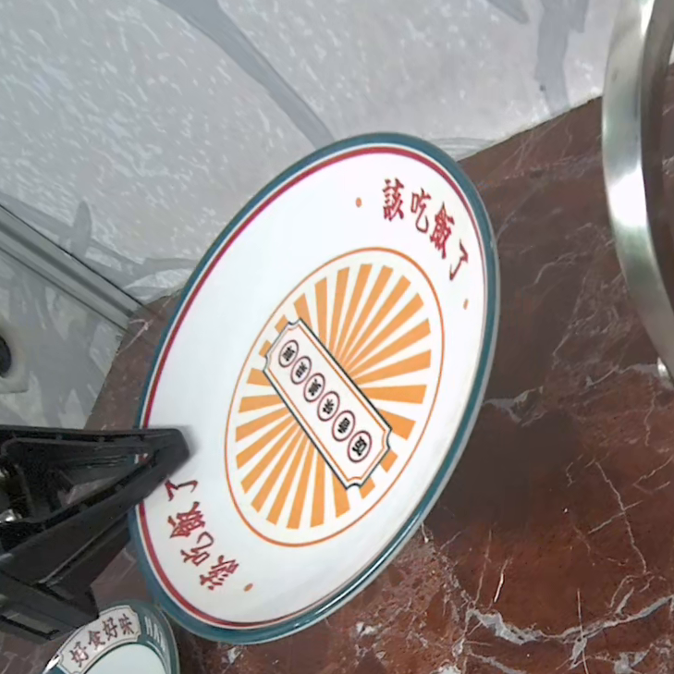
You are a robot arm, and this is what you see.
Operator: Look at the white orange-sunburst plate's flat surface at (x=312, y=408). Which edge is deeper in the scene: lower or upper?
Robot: upper
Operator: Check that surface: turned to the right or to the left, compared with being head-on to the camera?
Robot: left
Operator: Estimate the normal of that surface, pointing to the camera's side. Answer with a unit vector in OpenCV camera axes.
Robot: (-0.69, -0.45, -0.57)
